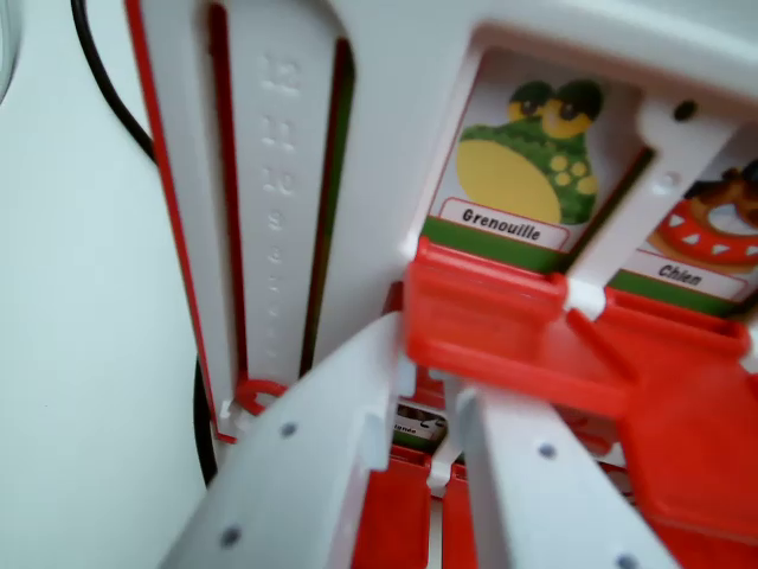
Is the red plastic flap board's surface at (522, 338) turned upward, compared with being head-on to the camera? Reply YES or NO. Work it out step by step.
Normal (right, down, forward): x=0.22, y=-0.87, z=-0.43
Result: YES
